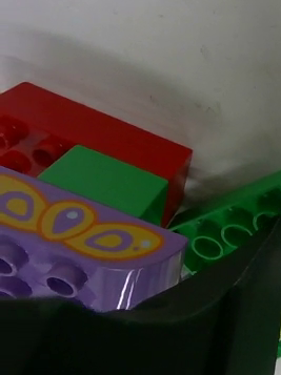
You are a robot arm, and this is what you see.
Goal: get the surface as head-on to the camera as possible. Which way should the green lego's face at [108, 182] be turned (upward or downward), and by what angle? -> Turn it down by 42 degrees
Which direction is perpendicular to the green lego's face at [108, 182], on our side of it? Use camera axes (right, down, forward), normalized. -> [0.02, -0.65, -0.76]
